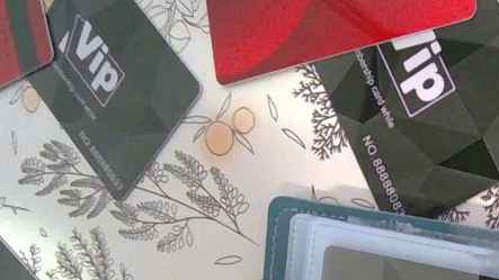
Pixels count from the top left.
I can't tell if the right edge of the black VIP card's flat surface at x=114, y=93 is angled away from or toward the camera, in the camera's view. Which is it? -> toward
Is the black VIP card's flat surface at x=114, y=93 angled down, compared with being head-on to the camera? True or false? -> false
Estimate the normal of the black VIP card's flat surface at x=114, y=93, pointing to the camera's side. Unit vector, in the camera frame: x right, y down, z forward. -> (-0.68, -0.15, -0.72)
